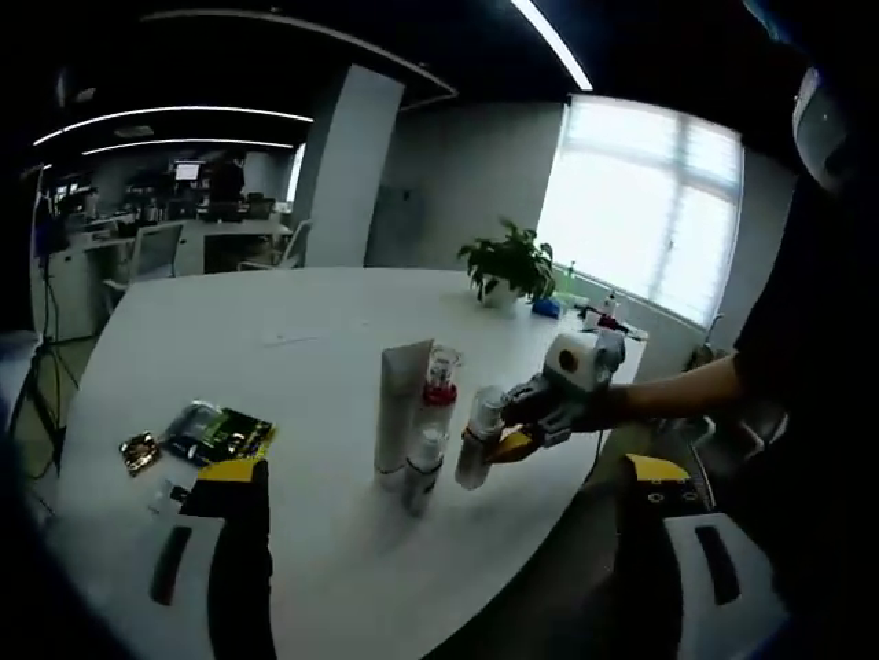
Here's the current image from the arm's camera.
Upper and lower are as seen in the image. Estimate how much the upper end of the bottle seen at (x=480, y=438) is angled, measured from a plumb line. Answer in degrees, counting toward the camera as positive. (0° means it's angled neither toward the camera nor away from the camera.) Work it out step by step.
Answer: Ends: upper (x=492, y=386); lower (x=467, y=489)
Axis, lower to upper (right, down, forward): (0.11, -0.94, -0.32)
Up: (0.22, -0.91, -0.36)
Result: -1
